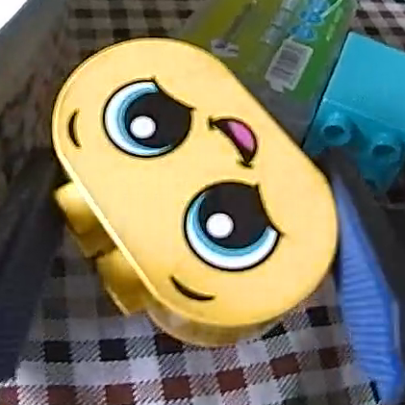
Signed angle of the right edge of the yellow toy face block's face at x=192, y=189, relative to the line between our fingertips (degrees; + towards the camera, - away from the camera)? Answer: -3
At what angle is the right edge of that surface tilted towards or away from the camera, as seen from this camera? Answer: 4° away from the camera
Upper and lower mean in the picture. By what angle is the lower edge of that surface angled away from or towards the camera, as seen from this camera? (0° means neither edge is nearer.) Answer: 22° towards the camera
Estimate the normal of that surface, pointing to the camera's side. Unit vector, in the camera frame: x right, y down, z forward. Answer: [0.09, -0.35, -0.93]
